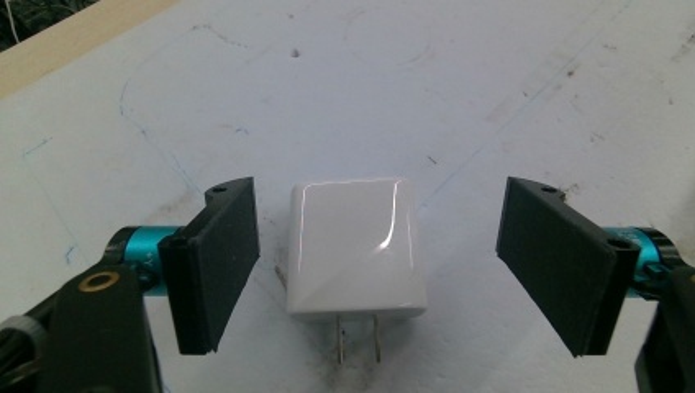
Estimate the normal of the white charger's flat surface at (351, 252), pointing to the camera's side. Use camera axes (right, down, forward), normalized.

x=-0.04, y=-0.46, z=-0.89

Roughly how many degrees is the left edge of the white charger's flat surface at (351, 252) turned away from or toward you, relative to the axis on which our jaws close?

3° away

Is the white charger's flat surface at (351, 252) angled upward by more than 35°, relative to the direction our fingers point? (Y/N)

Y

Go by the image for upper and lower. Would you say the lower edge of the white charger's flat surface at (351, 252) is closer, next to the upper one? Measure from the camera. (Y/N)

Y

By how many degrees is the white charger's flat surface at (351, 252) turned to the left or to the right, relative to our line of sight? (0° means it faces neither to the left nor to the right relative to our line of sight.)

2° left

